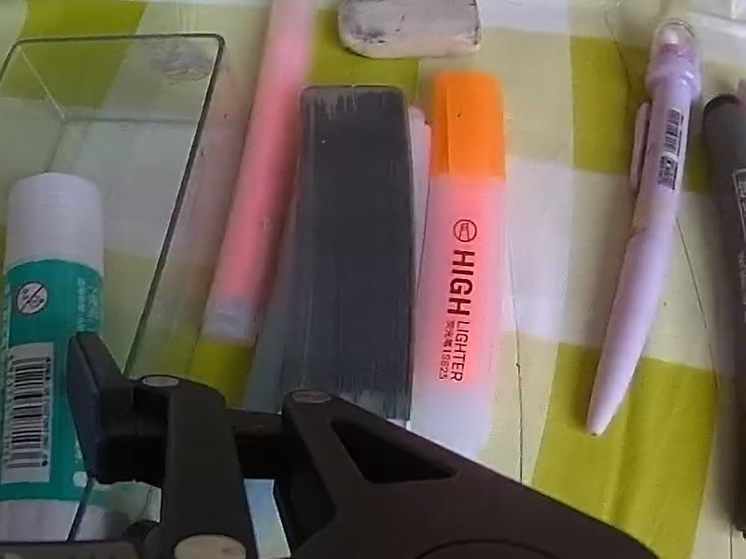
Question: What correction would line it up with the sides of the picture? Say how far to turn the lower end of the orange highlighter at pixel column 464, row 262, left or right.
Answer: Turn it right by 5°.

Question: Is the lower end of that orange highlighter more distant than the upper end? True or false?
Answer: False.

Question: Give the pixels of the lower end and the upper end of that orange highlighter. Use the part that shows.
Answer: column 437, row 453 and column 468, row 69

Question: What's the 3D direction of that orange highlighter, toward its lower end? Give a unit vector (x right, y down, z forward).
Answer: [-0.14, 0.90, -0.42]

